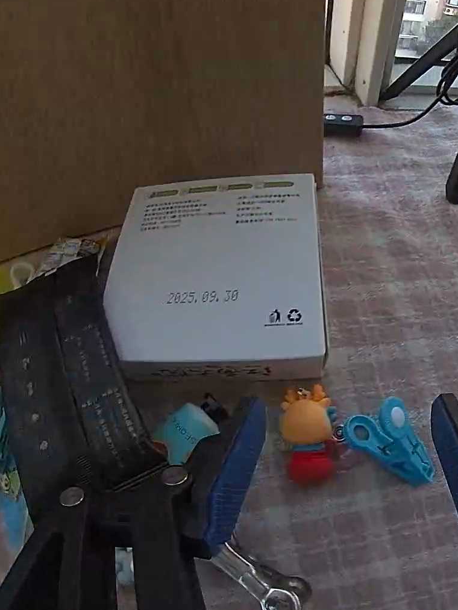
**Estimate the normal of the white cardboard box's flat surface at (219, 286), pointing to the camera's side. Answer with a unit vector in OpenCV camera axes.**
(-0.18, -0.45, -0.87)

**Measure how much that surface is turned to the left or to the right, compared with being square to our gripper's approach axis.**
8° right.

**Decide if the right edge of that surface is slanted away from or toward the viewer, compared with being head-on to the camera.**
Toward.

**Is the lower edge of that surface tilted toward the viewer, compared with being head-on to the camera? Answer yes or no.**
Yes.

